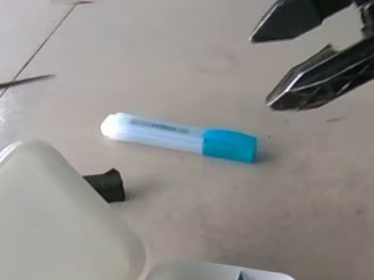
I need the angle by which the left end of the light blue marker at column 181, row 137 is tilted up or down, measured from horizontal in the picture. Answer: up by 9 degrees
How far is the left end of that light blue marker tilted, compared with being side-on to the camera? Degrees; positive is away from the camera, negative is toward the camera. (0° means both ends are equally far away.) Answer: 17
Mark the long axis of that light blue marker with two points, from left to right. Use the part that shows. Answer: column 101, row 125 and column 256, row 150
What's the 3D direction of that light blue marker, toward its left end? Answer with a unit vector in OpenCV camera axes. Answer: [-0.95, -0.13, 0.28]
